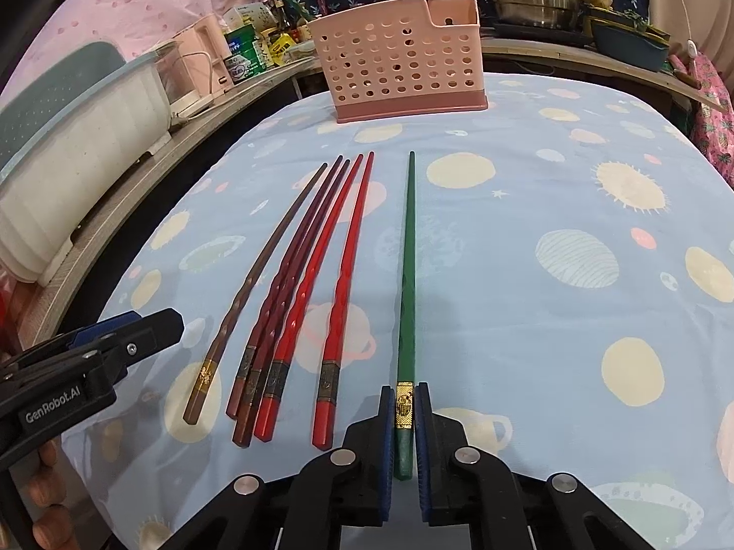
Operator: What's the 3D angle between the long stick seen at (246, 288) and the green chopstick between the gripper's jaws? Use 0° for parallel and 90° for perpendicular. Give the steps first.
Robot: Ends: upper (326, 163); lower (188, 423)
Axis, lower to upper (right, down, forward): (0.26, -0.76, 0.59)
Other ends: upper (412, 151); lower (402, 480)
Other axis, lower to upper: (0.10, -0.73, 0.68)
Result: 10°
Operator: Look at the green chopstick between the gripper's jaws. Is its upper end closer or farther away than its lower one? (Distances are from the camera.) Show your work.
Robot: Ends: upper (412, 151); lower (402, 480)
Axis, lower to upper (right, down, forward): (0.10, -0.73, 0.68)
Result: farther away
